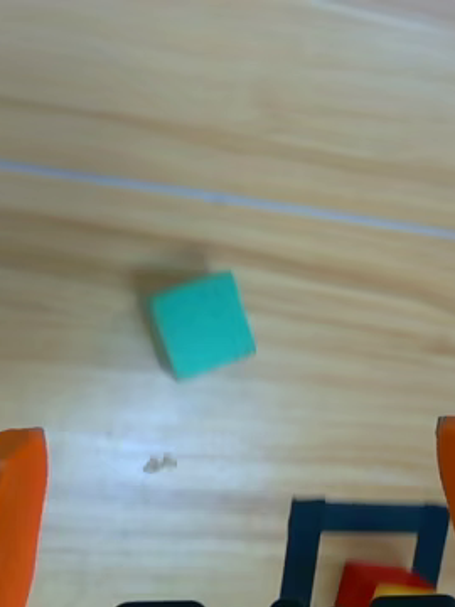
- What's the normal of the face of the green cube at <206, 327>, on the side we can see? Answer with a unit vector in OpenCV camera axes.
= (0.24, 0.01, -0.97)
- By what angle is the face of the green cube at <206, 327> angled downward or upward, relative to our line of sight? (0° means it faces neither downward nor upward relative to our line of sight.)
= down by 3°
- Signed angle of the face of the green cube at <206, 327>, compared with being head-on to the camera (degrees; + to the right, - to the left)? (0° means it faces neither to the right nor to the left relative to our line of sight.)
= 12
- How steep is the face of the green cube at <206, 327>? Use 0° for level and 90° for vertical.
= 1°
